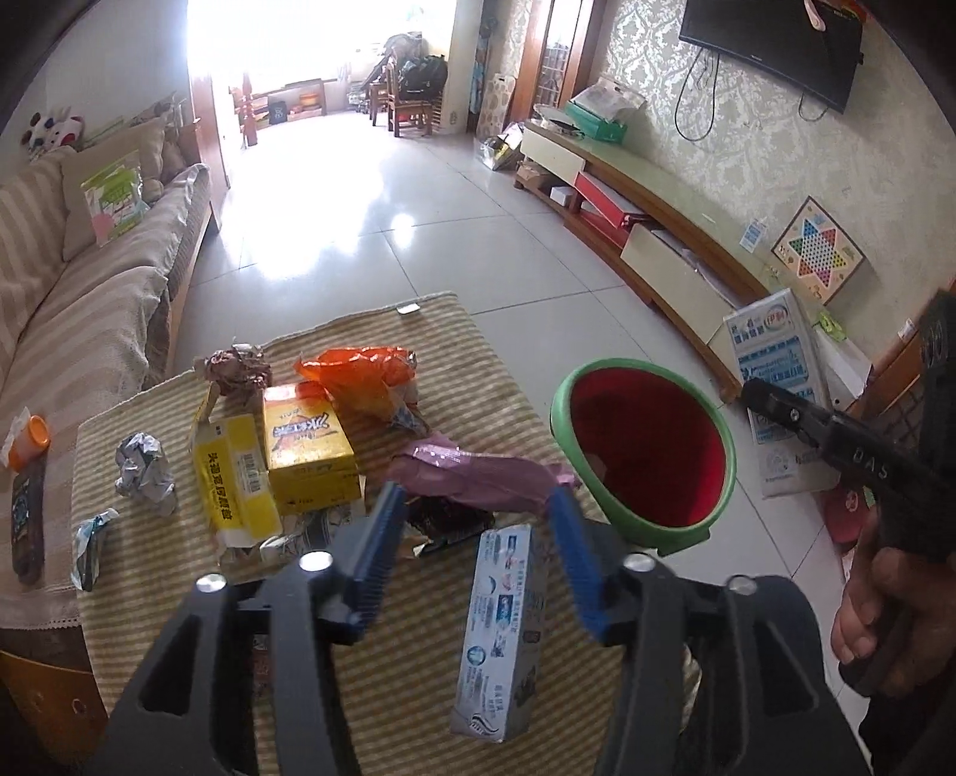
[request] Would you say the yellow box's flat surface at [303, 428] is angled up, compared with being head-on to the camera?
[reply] yes
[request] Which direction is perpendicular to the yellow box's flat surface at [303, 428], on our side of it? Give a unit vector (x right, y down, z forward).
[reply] [0.07, -0.92, -0.38]
